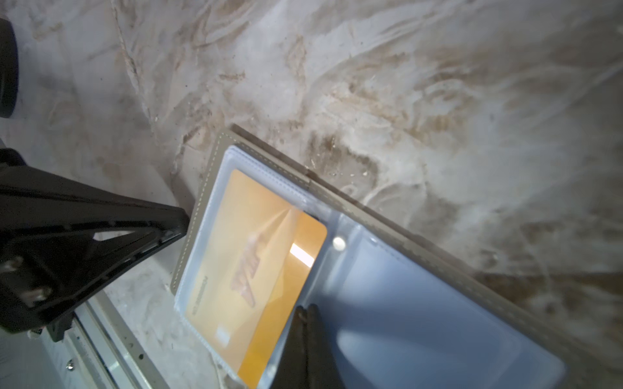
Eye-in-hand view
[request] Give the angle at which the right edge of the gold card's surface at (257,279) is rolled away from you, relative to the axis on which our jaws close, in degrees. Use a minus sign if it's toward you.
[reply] -27
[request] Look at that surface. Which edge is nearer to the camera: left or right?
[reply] The right edge
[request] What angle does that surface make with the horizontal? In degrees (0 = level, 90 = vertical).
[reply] 3°
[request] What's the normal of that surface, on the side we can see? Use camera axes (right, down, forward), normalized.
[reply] [-0.42, 0.00, -0.91]
